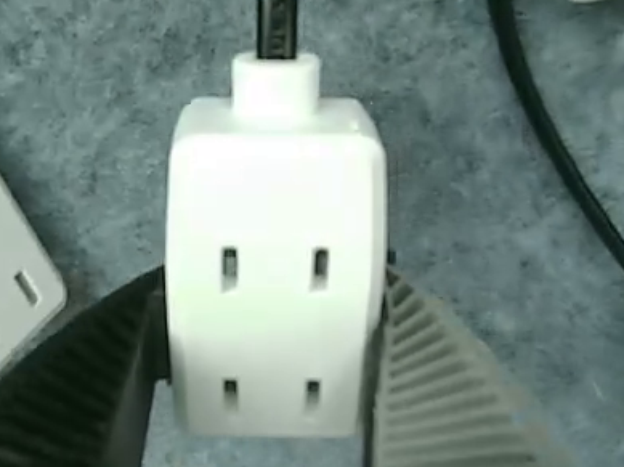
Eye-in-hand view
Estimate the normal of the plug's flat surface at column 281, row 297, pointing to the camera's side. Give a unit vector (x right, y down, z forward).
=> x=0.03, y=0.40, z=-0.92
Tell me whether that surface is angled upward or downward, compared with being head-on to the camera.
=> down
